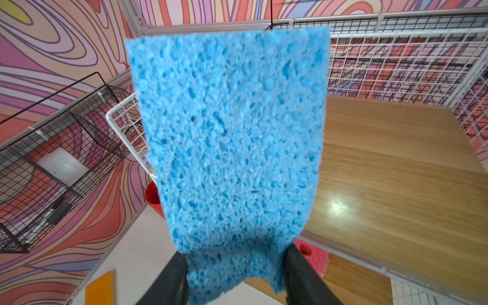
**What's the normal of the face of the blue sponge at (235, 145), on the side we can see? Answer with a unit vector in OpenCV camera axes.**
x=0.14, y=0.33, z=-0.93

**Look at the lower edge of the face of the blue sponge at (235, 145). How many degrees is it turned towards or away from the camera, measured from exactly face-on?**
17° away

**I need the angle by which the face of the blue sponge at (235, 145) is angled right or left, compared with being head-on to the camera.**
6° right

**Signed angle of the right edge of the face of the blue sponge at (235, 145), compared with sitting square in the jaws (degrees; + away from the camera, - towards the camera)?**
5

